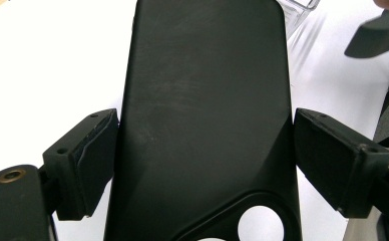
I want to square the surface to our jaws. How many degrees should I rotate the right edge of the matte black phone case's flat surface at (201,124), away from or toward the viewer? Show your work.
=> Normal (right, down, forward): (0.09, -0.24, -0.97)
Line between the fingertips: (1.00, 0.01, 0.01)
Result: Turn it toward the viewer by 5 degrees.
